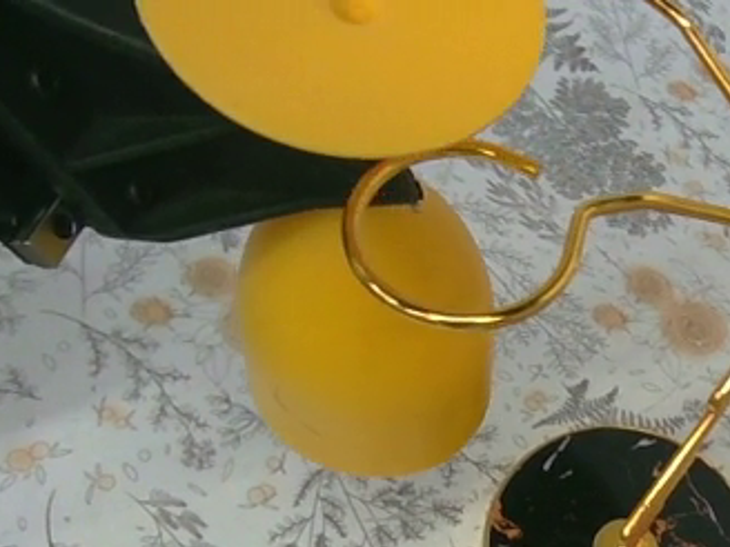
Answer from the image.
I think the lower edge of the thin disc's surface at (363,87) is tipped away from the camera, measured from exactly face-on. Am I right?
no
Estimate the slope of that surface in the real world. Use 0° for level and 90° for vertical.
4°
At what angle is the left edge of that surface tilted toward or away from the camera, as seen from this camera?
0°
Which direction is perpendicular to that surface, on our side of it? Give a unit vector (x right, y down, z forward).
[-0.02, -0.56, -0.83]
